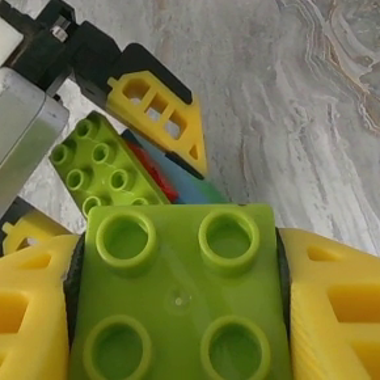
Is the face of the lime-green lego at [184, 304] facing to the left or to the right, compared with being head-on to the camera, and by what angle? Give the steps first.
Normal (right, down, forward): [-0.05, -0.44, -0.89]
Result: Left by 4 degrees.
